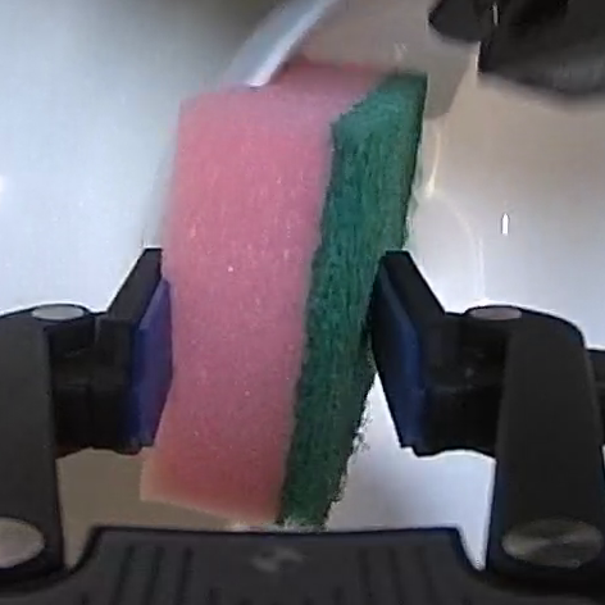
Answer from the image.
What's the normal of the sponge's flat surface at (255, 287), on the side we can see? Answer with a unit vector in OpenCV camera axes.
(-0.19, 0.23, -0.96)
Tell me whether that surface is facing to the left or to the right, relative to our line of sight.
to the left
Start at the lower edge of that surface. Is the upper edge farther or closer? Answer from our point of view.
closer
